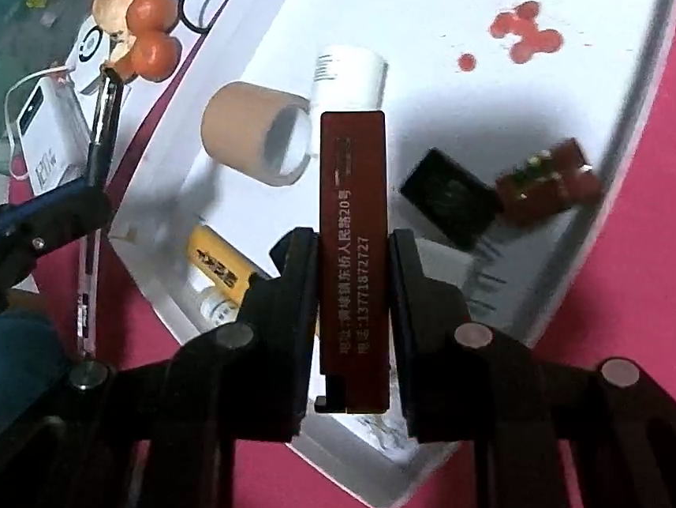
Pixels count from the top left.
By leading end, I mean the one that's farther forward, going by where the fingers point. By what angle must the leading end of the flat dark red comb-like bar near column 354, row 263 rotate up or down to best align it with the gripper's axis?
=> Turn it down by 53 deg
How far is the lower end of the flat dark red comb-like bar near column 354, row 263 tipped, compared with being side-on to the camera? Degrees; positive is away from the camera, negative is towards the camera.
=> -6
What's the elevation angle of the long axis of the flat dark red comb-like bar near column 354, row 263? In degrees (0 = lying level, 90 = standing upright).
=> 0 deg
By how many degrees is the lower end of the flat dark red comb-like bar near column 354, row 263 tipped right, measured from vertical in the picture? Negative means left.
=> 1
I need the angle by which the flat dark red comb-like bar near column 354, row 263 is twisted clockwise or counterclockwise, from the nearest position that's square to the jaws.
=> Counterclockwise by 1 deg
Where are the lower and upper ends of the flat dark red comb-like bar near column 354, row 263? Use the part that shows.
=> column 356, row 413 and column 353, row 111
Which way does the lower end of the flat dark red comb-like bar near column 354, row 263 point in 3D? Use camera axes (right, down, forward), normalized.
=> x=0.00, y=0.99, z=-0.11
